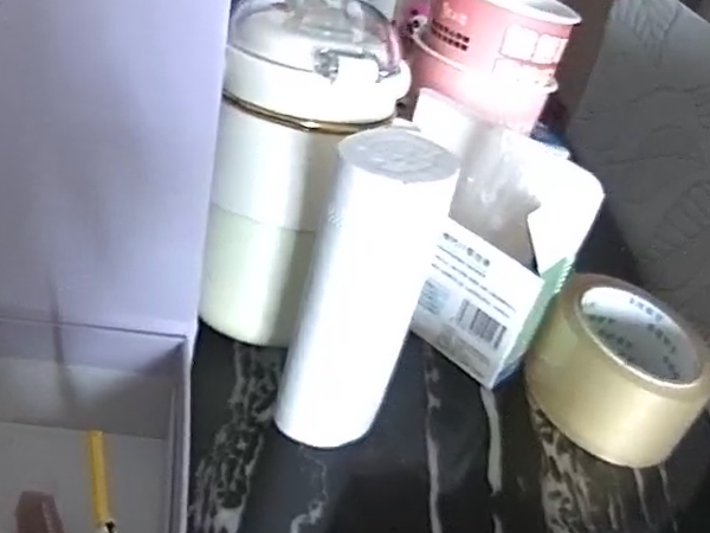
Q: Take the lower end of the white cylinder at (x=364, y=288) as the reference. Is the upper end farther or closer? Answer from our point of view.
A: closer
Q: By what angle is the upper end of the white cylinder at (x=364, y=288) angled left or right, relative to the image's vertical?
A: 17° right
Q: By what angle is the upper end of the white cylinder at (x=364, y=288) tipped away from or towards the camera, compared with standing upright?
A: 1° towards the camera
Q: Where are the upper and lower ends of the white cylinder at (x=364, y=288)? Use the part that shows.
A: (x=411, y=128) and (x=313, y=447)
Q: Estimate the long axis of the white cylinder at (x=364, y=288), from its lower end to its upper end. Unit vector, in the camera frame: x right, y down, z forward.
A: (0.24, -0.82, -0.52)
